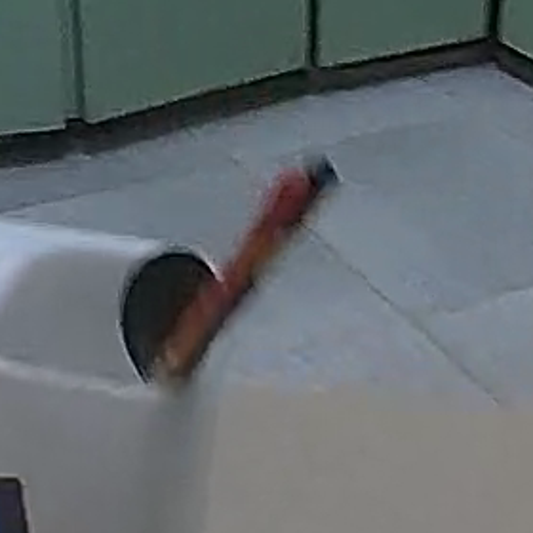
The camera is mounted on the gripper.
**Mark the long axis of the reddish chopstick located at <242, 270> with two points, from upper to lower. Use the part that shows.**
<322, 158> and <159, 381>

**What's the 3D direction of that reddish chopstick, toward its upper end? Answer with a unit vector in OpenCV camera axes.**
(0.40, -0.52, -0.75)

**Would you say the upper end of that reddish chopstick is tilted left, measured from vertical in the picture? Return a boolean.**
false

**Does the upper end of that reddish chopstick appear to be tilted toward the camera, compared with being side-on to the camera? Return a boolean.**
true

